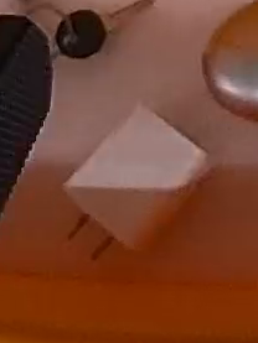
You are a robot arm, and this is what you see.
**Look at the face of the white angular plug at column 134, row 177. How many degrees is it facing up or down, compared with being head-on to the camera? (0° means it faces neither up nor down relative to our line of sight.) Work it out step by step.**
Normal (right, down, forward): (-0.30, -0.12, -0.95)
Result: Up by 7°.

